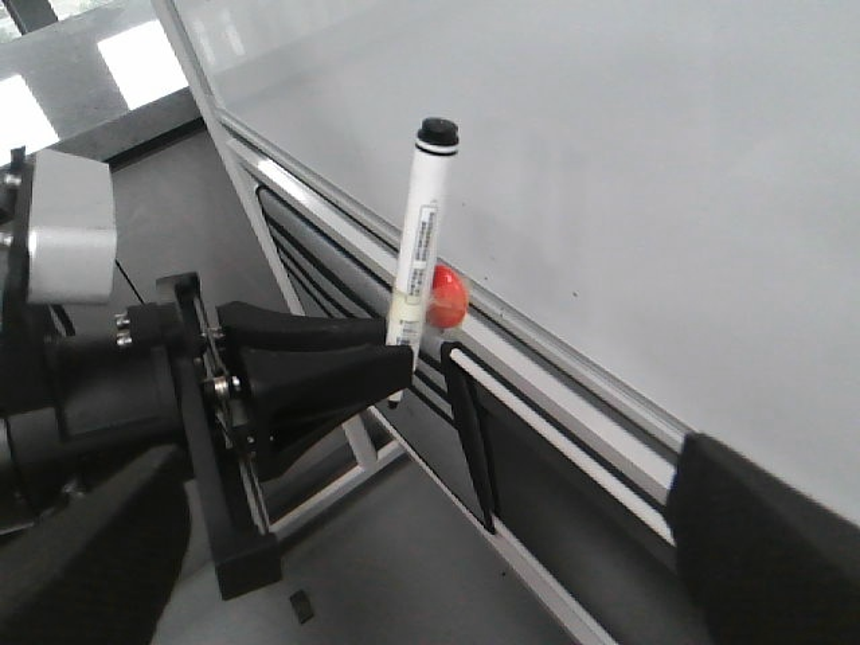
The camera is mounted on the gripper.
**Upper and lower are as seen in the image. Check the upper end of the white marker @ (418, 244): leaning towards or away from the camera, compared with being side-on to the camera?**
towards

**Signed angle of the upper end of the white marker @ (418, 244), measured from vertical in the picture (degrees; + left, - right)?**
-9

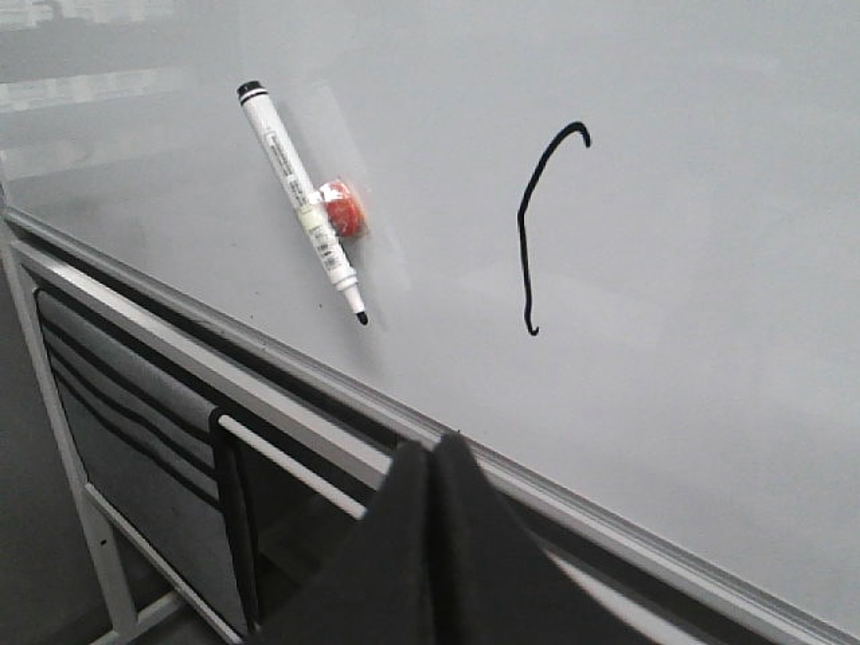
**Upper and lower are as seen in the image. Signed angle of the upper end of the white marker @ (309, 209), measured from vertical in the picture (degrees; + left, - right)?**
27

